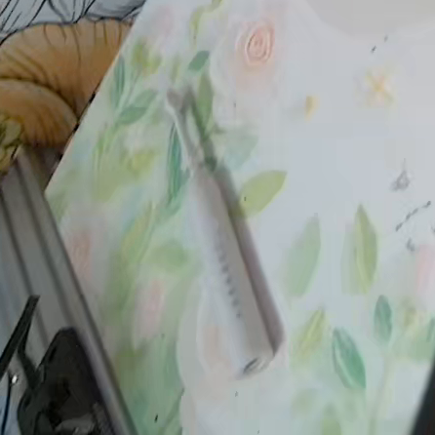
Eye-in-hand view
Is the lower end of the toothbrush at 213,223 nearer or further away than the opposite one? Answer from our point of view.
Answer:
nearer
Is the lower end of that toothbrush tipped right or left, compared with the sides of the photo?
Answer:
right
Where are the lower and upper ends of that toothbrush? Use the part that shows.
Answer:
256,372 and 174,87
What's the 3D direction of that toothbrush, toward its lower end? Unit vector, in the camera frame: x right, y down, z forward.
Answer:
x=0.30, y=0.75, z=-0.59
